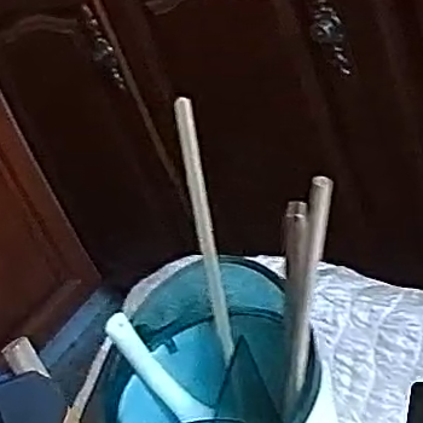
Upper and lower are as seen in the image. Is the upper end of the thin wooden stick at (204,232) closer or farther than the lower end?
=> closer
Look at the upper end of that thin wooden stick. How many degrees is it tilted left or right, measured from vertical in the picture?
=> left by 10°
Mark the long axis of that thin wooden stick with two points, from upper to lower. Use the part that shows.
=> (183,96) and (231,367)
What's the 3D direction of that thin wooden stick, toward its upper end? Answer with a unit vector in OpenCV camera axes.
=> [-0.17, -0.97, -0.16]
